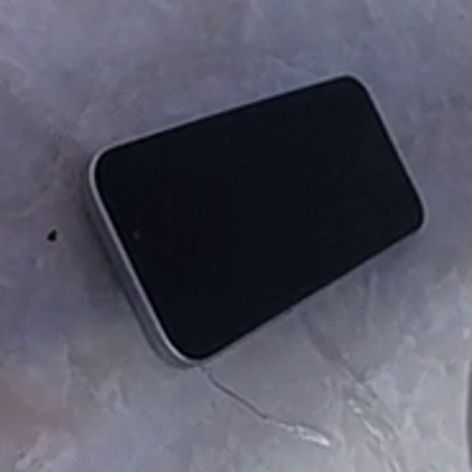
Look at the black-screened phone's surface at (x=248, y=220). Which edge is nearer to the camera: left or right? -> Left.
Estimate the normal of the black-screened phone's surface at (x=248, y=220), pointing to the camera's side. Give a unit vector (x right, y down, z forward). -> x=0.61, y=-0.32, z=-0.73
